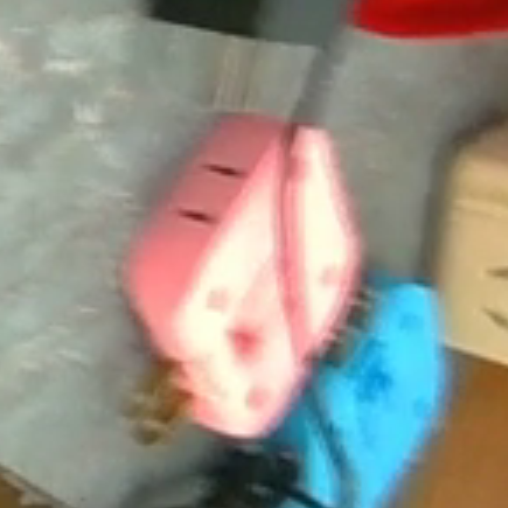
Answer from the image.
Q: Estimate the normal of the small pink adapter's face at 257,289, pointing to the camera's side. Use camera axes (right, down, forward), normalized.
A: x=0.86, y=0.31, z=-0.41
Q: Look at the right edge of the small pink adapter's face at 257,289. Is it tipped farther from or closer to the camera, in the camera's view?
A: Farther
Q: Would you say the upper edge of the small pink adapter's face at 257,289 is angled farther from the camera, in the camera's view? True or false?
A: False
